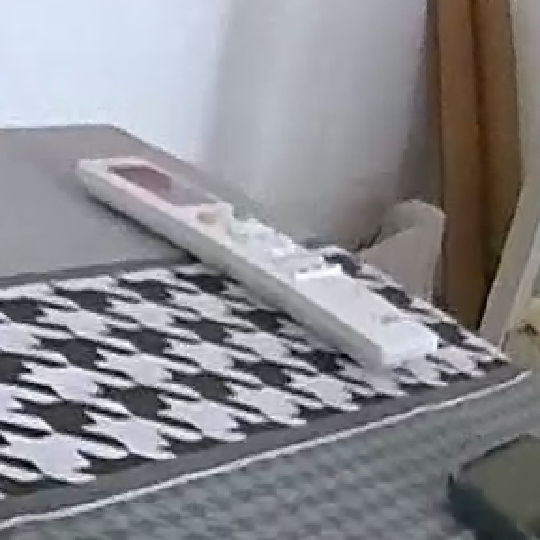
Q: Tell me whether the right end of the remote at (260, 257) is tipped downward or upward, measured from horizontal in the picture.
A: downward
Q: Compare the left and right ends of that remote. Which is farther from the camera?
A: the left end
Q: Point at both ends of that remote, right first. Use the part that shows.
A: (429, 370) and (85, 155)
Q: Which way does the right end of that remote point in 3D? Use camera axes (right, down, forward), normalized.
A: x=0.74, y=0.43, z=-0.52
